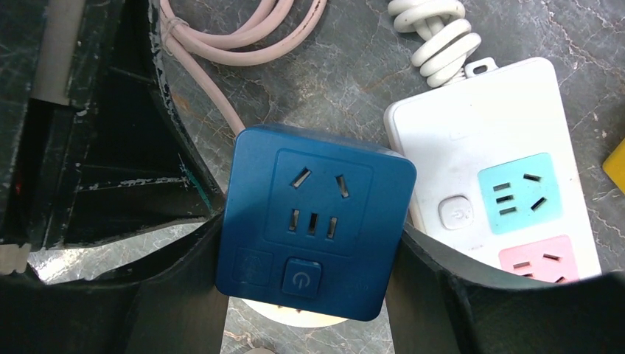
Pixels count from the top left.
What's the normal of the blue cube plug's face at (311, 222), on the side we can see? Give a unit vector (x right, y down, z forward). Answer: x=0.00, y=0.11, z=-0.99
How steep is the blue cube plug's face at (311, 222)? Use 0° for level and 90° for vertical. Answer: 7°
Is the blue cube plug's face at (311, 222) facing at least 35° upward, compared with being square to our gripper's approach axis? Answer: yes
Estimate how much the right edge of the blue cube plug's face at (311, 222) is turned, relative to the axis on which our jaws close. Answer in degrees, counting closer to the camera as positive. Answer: 0
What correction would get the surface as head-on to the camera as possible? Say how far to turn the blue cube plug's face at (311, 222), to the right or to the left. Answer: 0°
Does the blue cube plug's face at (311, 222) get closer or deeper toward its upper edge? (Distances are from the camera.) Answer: closer
